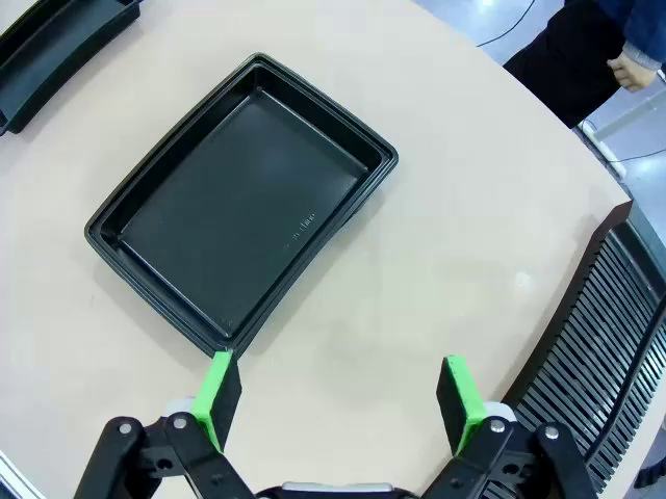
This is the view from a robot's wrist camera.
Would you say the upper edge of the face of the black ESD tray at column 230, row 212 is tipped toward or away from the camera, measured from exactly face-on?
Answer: Away from the camera.
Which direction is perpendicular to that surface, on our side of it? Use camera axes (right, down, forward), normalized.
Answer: [0.15, -0.17, -0.97]
